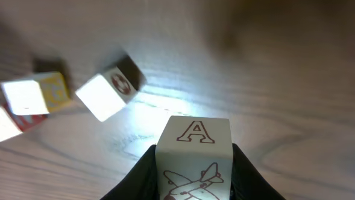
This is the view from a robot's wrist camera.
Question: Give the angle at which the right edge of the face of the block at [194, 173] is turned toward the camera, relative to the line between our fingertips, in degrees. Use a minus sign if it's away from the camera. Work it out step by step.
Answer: Normal (right, down, forward): x=-0.16, y=0.30, z=-0.94
Line between the fingertips: x=1.00, y=0.01, z=-0.07
Result: 5

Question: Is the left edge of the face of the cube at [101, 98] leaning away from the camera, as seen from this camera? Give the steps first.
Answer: Normal (right, down, forward): x=-0.12, y=0.32, z=-0.94
Result: yes

